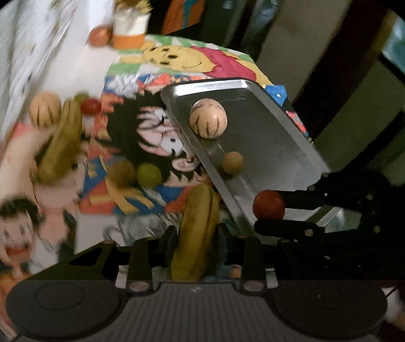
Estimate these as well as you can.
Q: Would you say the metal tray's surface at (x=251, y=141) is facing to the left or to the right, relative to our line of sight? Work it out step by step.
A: Normal (right, down, forward): [0.22, -0.53, -0.82]
Result: Right
